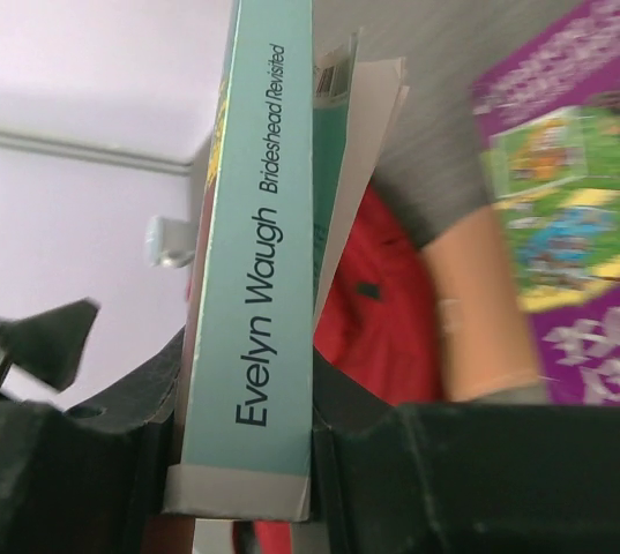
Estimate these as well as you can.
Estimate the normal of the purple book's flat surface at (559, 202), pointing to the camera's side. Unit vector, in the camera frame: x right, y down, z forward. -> [-0.78, -0.10, -0.62]
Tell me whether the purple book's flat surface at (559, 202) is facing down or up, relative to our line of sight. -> up
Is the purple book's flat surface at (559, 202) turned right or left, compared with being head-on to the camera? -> left
